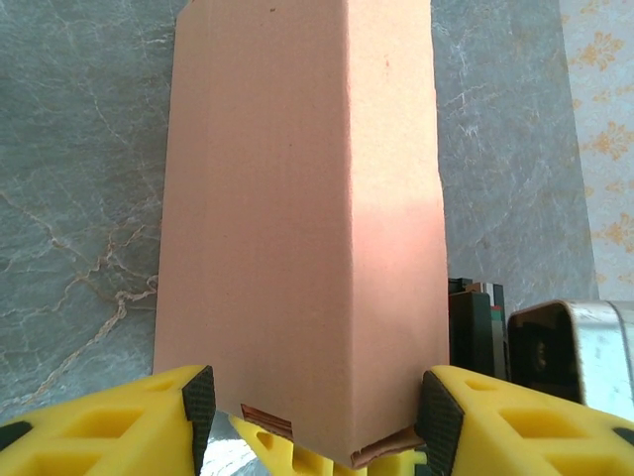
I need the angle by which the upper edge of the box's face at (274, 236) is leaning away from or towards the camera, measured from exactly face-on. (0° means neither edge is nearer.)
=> away from the camera by 9°
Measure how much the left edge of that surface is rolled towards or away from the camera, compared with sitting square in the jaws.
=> away from the camera by 45°
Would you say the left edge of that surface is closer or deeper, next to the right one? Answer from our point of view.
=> deeper
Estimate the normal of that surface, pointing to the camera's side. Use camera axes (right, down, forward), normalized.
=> x=-0.72, y=-0.09, z=-0.69
